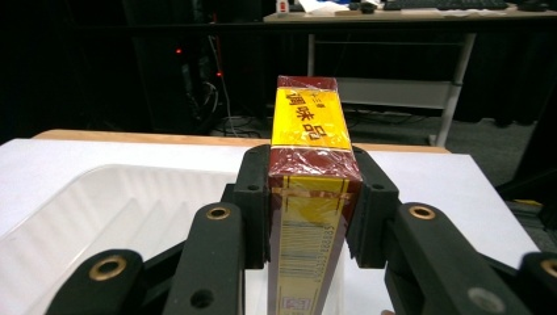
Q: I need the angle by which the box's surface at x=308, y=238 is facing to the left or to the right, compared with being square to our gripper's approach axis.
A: 3 degrees to the left
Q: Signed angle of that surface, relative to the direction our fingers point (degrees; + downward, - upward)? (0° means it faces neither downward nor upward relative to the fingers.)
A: 16
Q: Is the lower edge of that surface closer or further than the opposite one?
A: further
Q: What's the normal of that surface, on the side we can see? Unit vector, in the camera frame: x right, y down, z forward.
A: x=-0.04, y=0.56, z=-0.82
